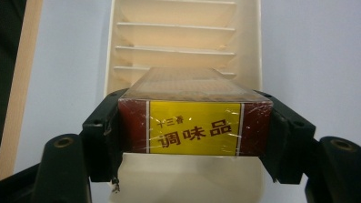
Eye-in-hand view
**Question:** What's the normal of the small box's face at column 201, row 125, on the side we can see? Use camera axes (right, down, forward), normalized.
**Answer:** x=0.05, y=0.28, z=-0.96

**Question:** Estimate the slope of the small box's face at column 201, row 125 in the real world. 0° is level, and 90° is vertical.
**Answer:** 21°.

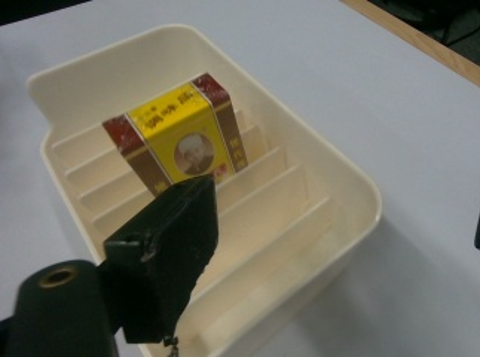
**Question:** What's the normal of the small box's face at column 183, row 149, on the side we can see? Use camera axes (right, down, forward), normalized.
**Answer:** x=0.54, y=0.63, z=-0.56

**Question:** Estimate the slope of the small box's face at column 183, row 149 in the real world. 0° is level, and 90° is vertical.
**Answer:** 89°.

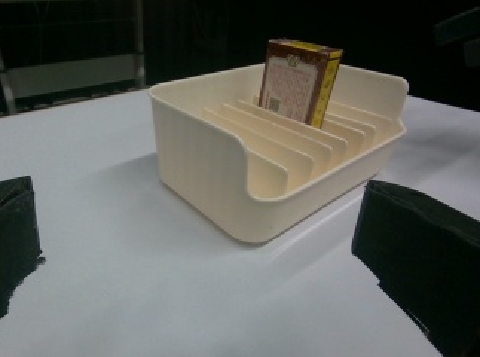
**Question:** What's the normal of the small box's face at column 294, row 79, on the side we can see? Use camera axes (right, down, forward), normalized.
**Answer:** x=-0.65, y=0.30, z=-0.70

